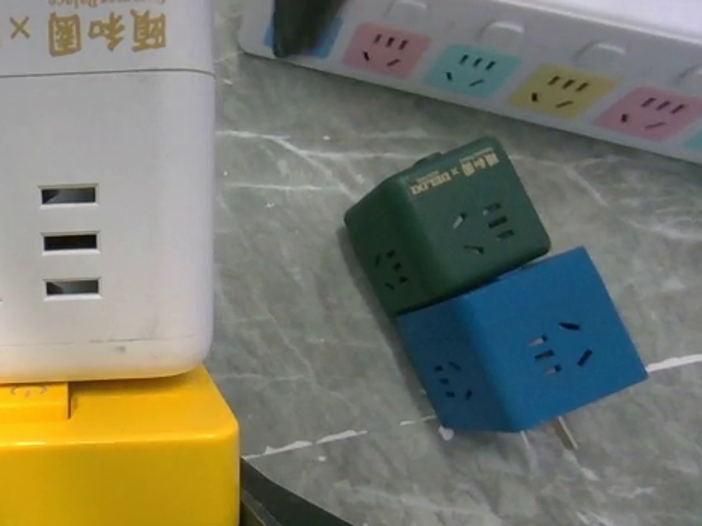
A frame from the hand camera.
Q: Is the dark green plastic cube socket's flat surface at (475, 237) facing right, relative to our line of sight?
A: Yes
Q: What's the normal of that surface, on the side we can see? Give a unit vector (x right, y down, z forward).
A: x=0.34, y=-0.21, z=-0.91
